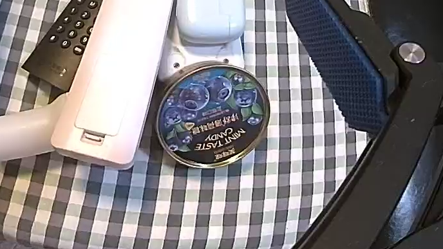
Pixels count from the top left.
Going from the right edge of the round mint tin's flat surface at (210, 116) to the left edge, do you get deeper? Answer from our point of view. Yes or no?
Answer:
no
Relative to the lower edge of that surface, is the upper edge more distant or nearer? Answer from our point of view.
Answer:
nearer
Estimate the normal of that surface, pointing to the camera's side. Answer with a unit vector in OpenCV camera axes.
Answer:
[0.23, 0.28, -0.93]
